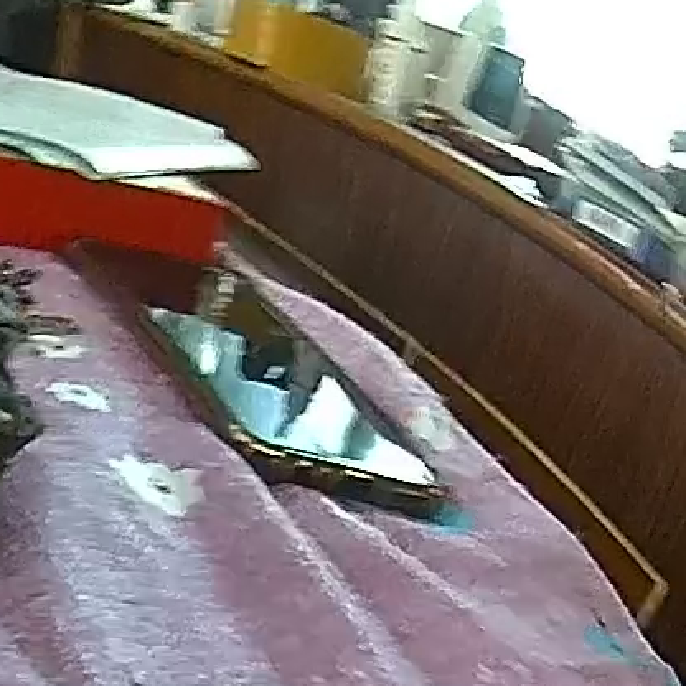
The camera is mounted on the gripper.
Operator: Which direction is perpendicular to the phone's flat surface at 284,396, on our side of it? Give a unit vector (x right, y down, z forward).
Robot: (0.37, -0.89, -0.29)
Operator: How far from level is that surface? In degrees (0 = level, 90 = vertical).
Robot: 1 degree.
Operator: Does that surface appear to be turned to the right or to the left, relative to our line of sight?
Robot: Right.
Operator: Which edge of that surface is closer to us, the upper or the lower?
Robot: Lower.
